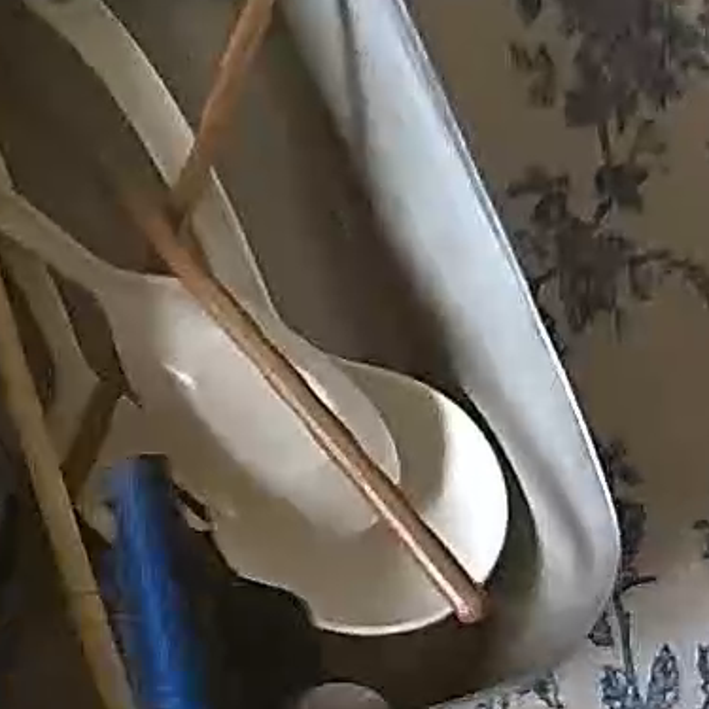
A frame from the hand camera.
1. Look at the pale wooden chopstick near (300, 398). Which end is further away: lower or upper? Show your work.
Ends: upper (112, 180); lower (484, 617)
Axis, lower to upper (right, down, forward): [-0.65, -0.72, 0.25]
Result: upper
